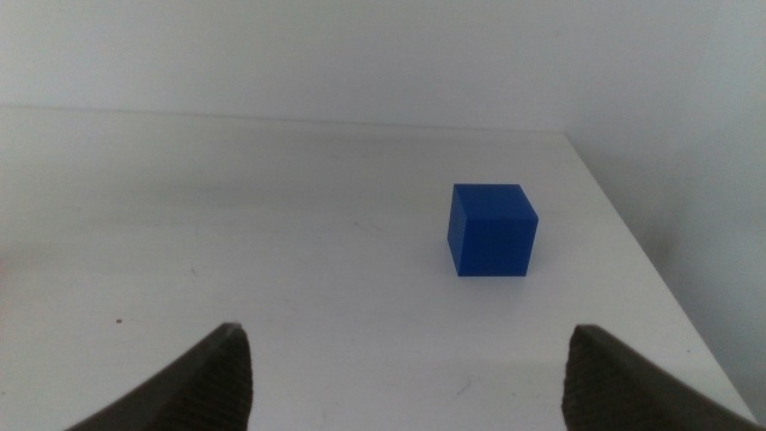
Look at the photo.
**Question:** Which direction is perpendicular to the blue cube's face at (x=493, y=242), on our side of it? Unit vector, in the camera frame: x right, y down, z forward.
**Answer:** [0.05, 0.62, -0.79]

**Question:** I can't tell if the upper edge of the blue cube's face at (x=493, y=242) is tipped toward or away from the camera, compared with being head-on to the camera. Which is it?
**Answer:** Toward

